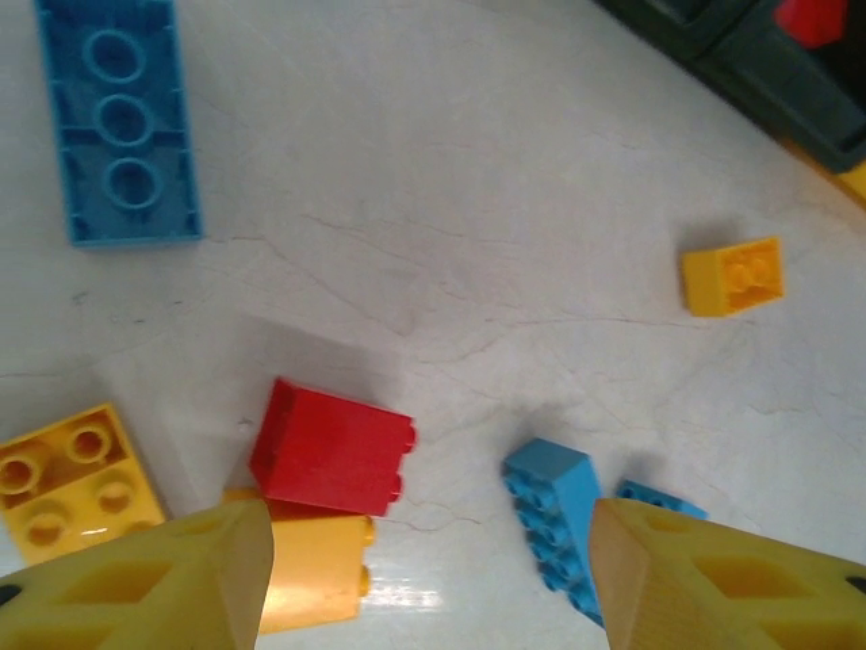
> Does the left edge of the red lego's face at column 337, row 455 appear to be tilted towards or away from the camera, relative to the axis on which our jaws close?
Towards the camera
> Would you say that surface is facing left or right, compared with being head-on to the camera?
Right
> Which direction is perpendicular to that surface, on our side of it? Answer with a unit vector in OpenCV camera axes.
x=0.45, y=0.01, z=-0.89
